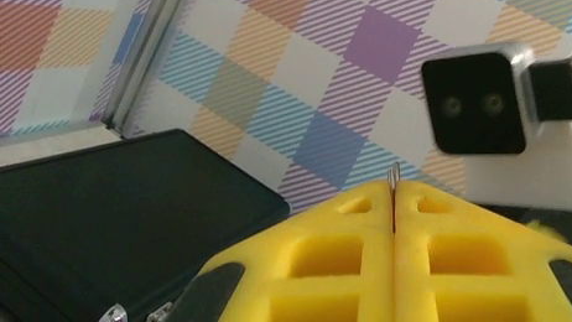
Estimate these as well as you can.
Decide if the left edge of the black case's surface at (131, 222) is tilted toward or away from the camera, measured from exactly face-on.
Toward the camera
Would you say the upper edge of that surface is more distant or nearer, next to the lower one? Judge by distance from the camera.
More distant
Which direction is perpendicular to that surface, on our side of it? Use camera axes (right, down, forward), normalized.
[0.40, -0.83, -0.39]
